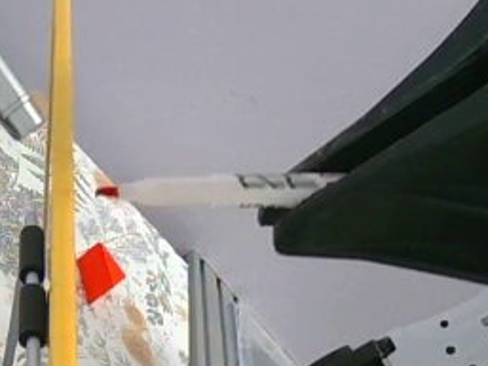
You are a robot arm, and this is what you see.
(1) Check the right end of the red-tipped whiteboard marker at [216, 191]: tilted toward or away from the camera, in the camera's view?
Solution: Away
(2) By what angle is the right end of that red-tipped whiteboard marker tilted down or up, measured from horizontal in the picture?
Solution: Up by 1 deg
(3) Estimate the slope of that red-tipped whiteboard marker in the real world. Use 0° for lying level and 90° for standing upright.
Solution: 47 deg
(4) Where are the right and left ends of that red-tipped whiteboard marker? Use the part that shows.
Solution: [340, 188] and [97, 193]
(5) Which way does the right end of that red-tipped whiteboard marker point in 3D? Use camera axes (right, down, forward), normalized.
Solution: (0.98, 0.00, 0.21)
